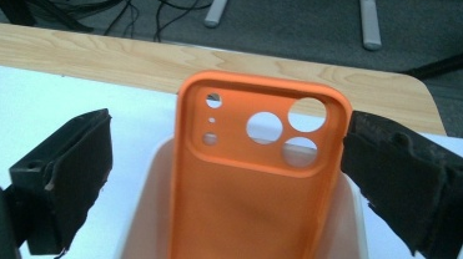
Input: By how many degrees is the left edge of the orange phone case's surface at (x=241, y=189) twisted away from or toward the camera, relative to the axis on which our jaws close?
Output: 11° away from the camera
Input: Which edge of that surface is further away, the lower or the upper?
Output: the lower edge
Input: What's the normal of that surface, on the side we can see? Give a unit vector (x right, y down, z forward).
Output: x=-0.08, y=0.30, z=-0.95
